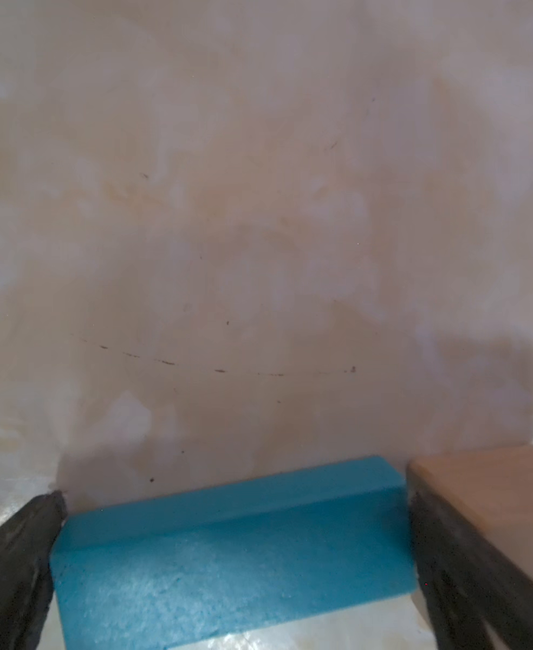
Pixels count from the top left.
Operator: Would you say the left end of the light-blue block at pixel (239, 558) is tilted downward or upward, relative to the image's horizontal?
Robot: downward
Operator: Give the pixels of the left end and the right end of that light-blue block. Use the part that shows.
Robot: (47, 600) and (418, 519)
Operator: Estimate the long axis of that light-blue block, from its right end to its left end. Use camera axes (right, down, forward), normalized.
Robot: x=-0.97, y=0.15, z=-0.19
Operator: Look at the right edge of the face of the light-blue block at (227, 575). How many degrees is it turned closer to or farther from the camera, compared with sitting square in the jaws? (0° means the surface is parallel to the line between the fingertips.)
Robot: 5° farther from the camera
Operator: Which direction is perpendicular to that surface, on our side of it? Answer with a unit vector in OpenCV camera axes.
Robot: x=0.19, y=0.06, z=-0.98
